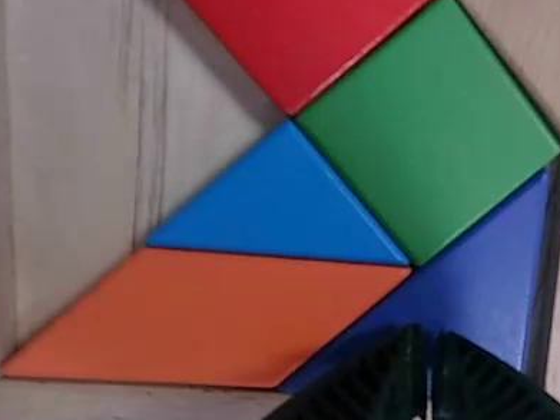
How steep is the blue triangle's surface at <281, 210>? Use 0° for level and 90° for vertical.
4 degrees.
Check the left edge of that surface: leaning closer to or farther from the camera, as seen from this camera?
Farther.
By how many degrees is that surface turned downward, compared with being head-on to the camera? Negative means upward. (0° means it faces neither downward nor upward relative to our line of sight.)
6
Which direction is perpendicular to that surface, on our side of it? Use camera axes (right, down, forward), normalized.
(-0.17, 0.10, -0.98)
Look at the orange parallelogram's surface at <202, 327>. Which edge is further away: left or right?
Left.
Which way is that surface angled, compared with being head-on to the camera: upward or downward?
Down.
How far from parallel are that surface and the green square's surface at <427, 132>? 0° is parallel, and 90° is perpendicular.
1 degree.
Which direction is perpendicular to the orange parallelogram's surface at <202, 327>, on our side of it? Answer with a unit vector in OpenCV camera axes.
(-0.15, 0.11, -0.98)
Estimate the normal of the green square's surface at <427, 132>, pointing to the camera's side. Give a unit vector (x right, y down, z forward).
(-0.15, 0.09, -0.98)
